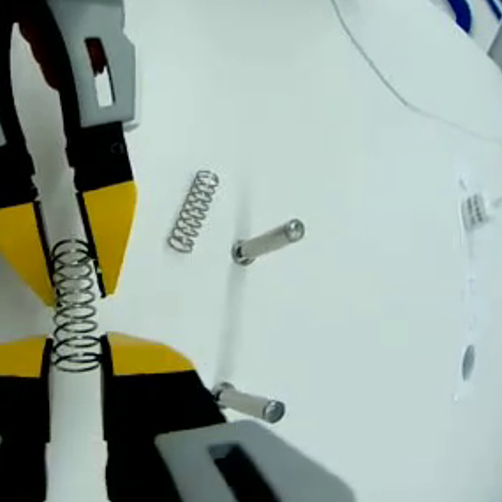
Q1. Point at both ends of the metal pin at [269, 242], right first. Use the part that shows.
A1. [304, 226] and [233, 257]

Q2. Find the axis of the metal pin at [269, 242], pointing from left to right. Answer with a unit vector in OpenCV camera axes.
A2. x=0.51, y=-0.20, z=-0.84

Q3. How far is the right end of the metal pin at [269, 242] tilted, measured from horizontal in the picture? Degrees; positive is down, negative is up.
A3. -24

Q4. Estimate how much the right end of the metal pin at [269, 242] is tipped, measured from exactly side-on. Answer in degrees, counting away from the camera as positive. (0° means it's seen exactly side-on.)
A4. -54

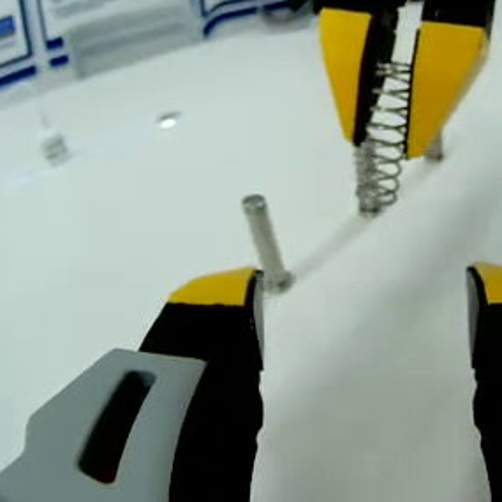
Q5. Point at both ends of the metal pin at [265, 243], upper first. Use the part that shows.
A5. [252, 195] and [281, 291]

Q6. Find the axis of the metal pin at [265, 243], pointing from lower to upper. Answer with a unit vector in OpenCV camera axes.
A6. x=-0.23, y=-0.73, z=-0.64

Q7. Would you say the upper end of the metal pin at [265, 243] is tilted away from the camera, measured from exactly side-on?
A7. No

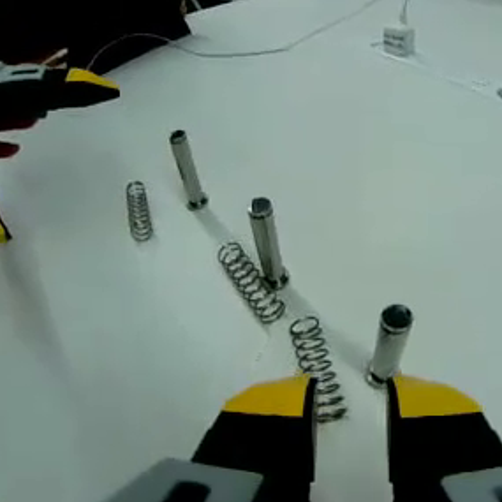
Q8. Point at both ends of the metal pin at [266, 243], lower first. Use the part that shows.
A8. [277, 288] and [257, 197]

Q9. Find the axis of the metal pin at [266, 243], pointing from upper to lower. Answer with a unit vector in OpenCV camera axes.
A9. x=0.17, y=0.64, z=0.75

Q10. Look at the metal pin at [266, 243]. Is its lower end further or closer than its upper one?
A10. Further

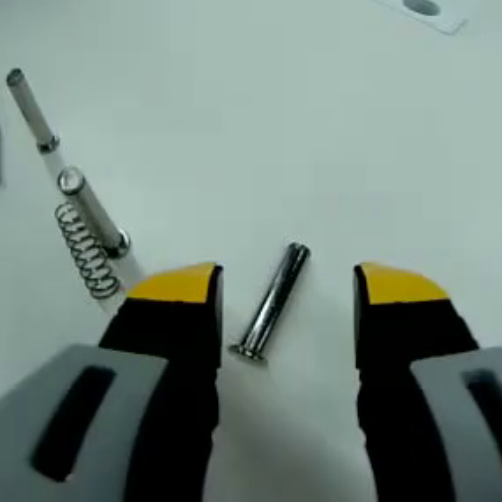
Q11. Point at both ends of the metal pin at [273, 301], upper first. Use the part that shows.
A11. [300, 244] and [246, 358]

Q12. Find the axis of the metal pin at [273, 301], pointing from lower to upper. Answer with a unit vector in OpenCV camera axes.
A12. x=0.43, y=-0.83, z=0.36

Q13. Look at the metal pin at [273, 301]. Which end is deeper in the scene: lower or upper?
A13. Upper

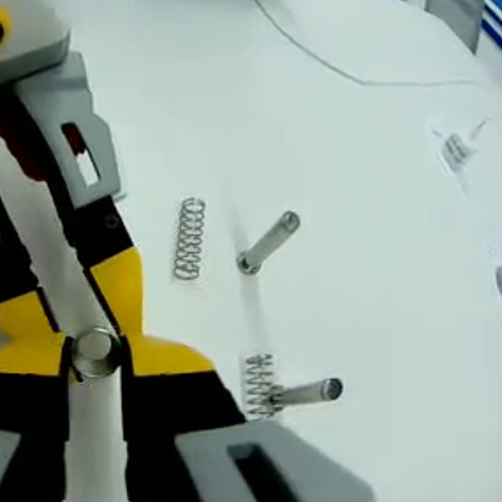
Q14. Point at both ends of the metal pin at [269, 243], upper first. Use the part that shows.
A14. [297, 214] and [241, 271]

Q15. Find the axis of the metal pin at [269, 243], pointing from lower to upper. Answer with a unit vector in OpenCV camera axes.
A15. x=0.41, y=-0.42, z=-0.81

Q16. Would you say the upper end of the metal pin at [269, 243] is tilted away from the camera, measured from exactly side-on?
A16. No

